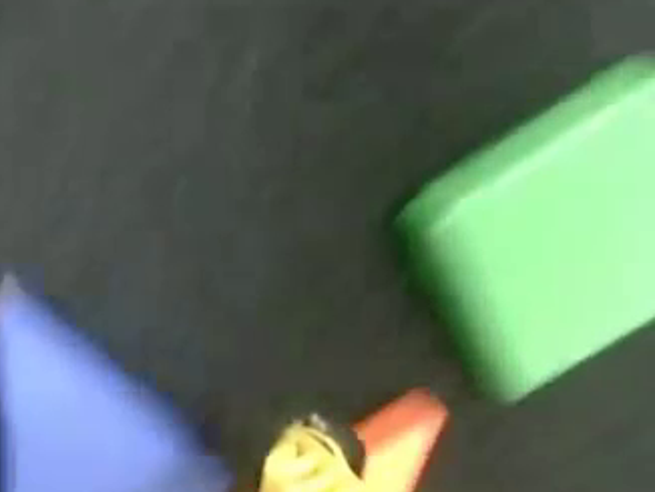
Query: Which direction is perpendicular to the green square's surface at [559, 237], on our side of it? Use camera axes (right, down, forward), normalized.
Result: (0.40, 0.27, -0.88)
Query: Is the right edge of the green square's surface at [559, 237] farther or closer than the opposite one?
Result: farther
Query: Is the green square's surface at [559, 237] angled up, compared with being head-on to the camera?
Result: no
